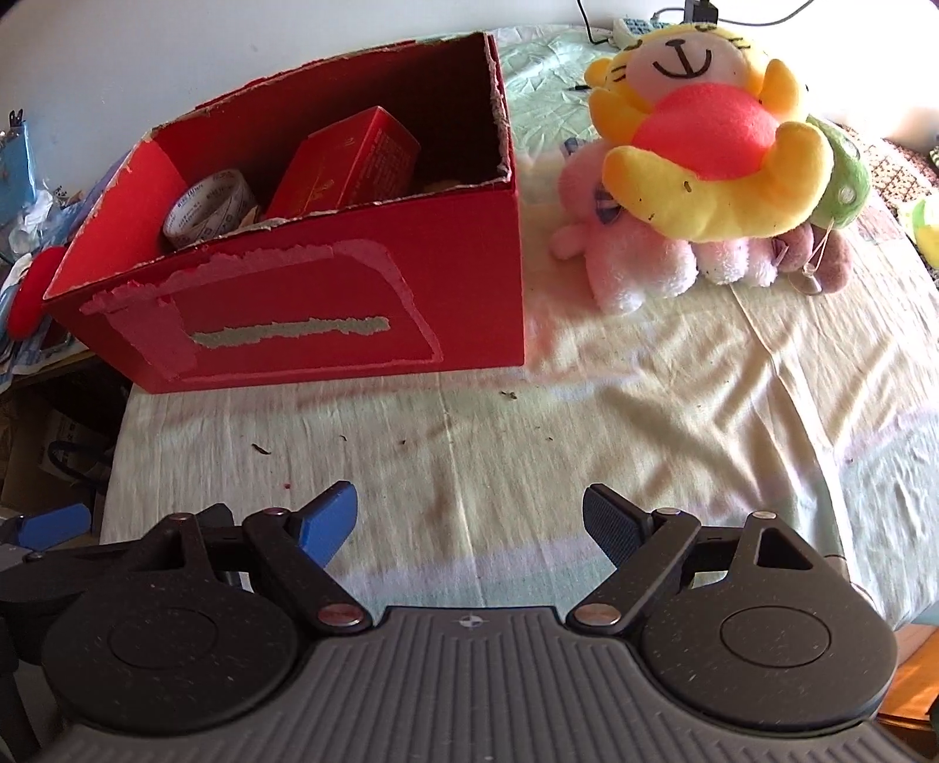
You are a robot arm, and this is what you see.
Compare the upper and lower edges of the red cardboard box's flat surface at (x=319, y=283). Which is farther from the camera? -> lower
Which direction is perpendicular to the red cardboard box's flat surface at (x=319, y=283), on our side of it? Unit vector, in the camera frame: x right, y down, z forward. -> [0.03, 0.89, -0.45]
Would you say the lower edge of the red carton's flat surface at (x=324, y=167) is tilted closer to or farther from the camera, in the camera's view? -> closer
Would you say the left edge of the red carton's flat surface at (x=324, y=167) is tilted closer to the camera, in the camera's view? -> nope
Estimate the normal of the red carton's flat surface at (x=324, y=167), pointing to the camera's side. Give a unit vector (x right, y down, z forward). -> [-0.48, -0.25, -0.84]
